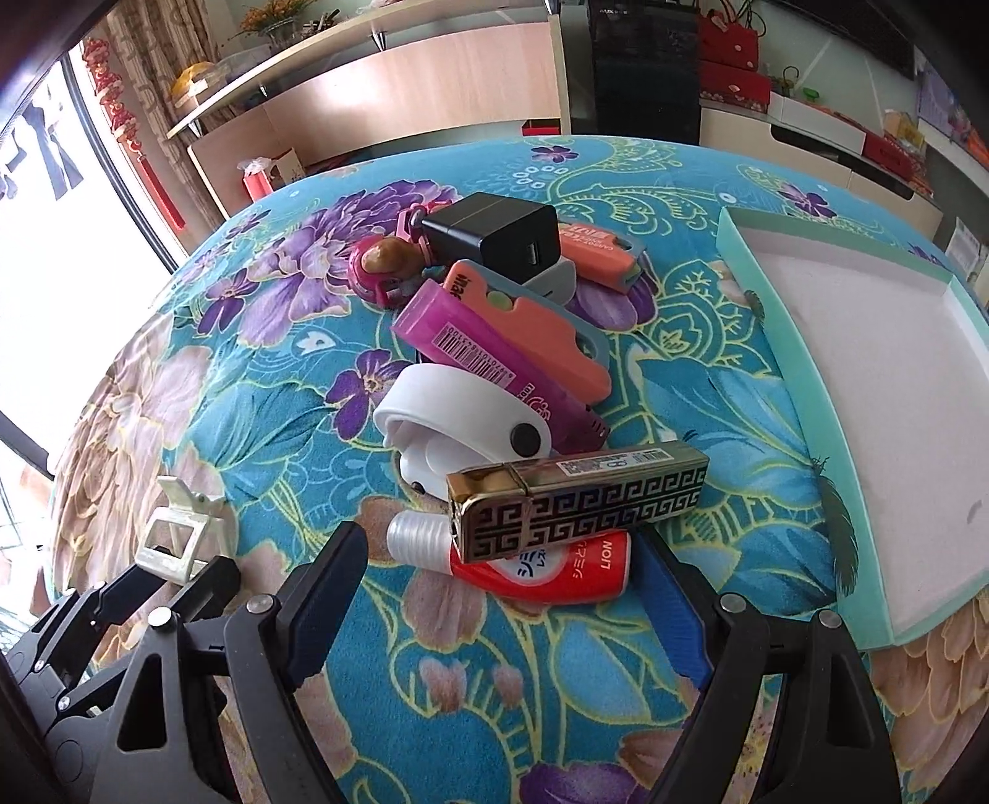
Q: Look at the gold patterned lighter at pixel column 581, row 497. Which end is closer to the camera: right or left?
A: Left.
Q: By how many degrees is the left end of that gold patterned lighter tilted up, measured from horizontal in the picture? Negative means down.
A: -12
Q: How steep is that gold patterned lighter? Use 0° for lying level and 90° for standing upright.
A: 18°.
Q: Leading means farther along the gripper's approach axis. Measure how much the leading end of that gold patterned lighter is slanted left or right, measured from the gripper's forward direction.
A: 74° right.
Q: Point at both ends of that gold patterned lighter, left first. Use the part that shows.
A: column 451, row 521 and column 709, row 466
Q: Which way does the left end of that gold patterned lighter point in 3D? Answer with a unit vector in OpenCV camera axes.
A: [-0.96, 0.09, -0.27]
